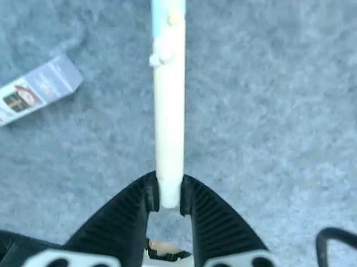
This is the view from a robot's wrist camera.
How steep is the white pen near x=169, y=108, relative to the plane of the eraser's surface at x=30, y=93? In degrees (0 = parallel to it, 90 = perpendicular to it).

10 deg

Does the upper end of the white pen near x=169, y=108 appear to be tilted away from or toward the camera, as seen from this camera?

Toward

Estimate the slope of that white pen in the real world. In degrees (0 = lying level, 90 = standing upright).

10 deg

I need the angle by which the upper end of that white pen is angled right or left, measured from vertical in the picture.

Left by 1 deg

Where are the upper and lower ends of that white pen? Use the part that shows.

x=167, y=0 and x=171, y=208

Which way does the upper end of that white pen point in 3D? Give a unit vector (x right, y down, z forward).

(0.00, -0.89, -0.45)

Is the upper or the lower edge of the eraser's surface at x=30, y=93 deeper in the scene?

Lower

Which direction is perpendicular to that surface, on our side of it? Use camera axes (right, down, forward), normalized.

(-0.05, 0.59, -0.80)

